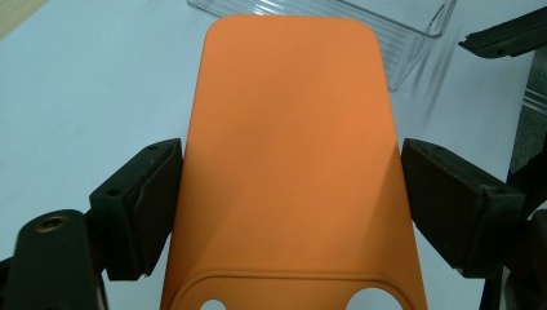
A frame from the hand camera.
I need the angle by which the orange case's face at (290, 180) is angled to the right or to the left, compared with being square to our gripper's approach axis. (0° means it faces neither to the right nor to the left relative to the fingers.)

right by 3°

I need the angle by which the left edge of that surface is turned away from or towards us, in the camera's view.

towards by 6°

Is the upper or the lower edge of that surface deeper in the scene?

upper

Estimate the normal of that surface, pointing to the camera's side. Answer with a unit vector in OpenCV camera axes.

(0.04, -0.39, -0.92)

